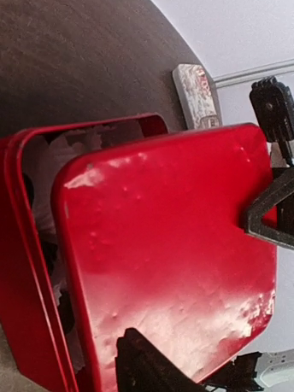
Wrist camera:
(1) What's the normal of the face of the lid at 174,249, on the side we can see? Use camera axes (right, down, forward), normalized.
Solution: x=0.59, y=0.06, z=-0.81
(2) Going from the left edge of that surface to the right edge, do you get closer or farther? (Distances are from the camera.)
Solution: farther
